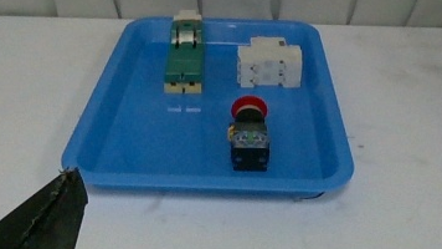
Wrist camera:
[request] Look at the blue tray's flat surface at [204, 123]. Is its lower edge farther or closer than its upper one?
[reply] closer
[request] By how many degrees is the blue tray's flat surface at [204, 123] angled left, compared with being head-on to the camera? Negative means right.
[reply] 2
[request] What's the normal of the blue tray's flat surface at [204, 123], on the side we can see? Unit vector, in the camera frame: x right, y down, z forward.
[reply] [0.00, -0.80, -0.61]
